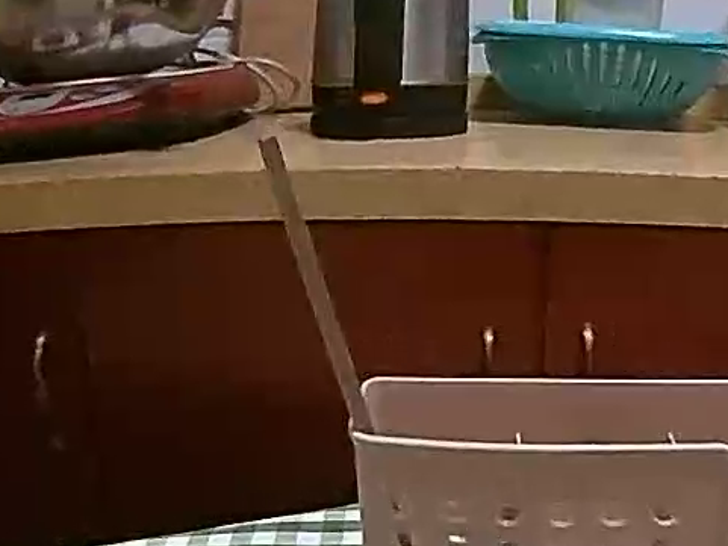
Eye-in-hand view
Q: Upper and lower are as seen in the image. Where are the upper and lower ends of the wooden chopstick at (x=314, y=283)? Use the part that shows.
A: (x=266, y=134) and (x=367, y=432)
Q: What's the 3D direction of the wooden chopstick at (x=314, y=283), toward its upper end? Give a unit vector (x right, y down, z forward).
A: (-0.30, -0.90, -0.32)
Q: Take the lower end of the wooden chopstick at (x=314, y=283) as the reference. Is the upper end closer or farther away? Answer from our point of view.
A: closer
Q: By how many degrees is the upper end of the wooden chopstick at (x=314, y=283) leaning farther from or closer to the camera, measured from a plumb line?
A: closer by 5°
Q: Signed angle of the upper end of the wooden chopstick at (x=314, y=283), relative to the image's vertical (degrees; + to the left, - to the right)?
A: 19
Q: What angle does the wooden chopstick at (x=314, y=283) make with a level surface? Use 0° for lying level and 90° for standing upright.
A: 73°
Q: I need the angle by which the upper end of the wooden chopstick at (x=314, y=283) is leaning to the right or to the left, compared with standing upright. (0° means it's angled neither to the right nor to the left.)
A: left by 17°
